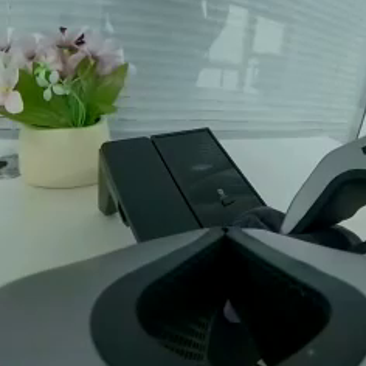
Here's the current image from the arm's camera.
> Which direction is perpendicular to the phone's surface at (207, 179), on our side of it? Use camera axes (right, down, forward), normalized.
[0.34, -0.55, -0.77]
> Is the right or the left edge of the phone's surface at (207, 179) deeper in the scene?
the right edge
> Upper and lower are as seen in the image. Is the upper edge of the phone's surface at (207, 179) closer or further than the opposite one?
further
